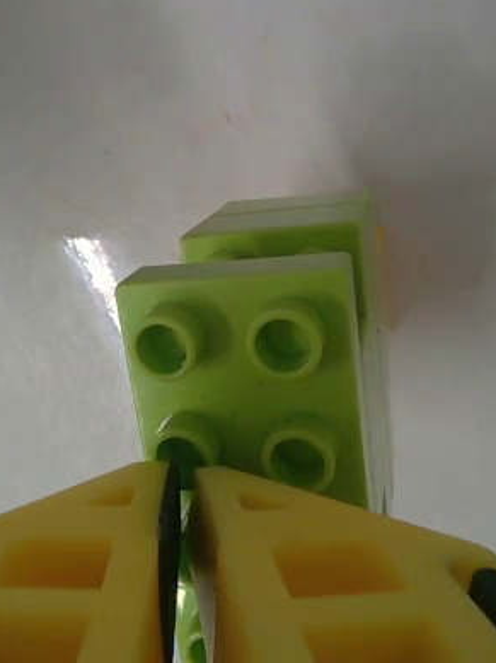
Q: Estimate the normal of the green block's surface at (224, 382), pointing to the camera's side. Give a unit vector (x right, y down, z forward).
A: x=-0.12, y=0.29, z=-0.95
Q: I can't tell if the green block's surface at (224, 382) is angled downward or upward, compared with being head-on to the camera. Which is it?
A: down
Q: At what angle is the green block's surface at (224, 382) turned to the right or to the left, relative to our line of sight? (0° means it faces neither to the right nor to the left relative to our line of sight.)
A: left by 9°
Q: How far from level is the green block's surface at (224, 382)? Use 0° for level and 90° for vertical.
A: 7°
